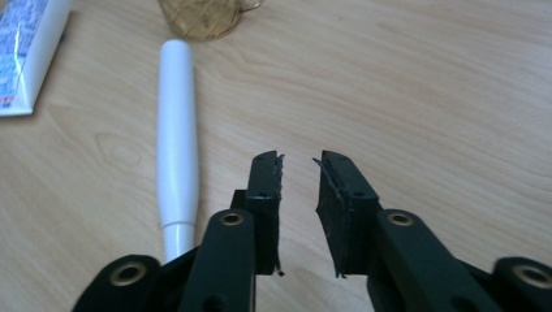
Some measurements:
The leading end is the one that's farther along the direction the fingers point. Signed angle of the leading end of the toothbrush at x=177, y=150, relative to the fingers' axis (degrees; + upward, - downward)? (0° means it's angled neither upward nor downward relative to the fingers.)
46
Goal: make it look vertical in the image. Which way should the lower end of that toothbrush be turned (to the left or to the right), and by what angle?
turn it 2° left
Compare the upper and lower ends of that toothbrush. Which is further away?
upper
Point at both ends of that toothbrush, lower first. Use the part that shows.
x=181, y=260 and x=174, y=39
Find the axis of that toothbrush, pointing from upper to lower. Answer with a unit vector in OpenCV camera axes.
[0.18, 0.88, -0.43]
